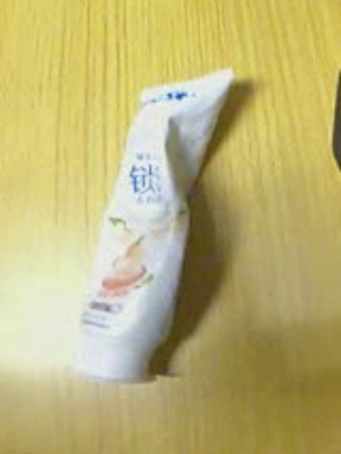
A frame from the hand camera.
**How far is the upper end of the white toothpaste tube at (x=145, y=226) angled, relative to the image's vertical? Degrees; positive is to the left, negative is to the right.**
-16

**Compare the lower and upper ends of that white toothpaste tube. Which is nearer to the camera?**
lower

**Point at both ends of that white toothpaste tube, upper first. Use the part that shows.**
(x=188, y=63) and (x=98, y=381)

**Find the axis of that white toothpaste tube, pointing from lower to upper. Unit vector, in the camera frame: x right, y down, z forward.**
x=0.20, y=-0.97, z=0.14

